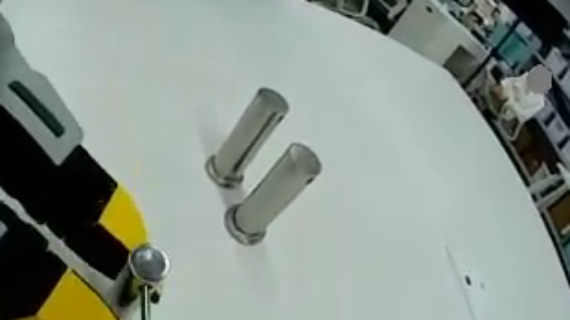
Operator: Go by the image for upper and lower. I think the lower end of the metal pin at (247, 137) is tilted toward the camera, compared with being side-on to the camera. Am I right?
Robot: nope
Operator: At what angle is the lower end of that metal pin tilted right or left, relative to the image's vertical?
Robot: 34° left
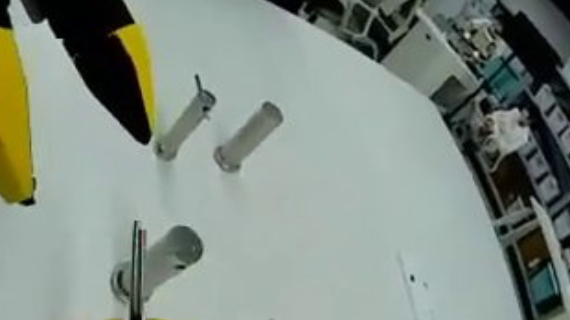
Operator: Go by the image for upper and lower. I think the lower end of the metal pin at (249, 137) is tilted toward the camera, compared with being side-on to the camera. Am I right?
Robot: nope
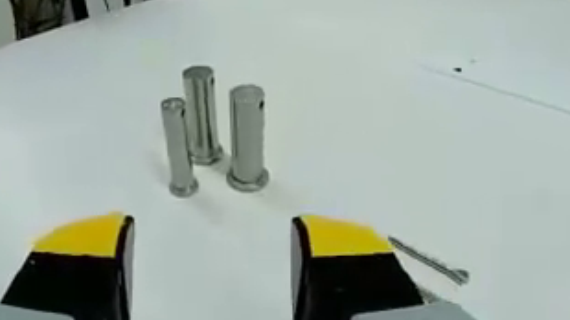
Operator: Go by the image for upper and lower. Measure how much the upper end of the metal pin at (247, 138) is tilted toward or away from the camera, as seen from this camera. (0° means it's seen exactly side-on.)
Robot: 37° toward the camera
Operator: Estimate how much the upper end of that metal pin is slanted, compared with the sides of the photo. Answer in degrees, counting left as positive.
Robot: 0
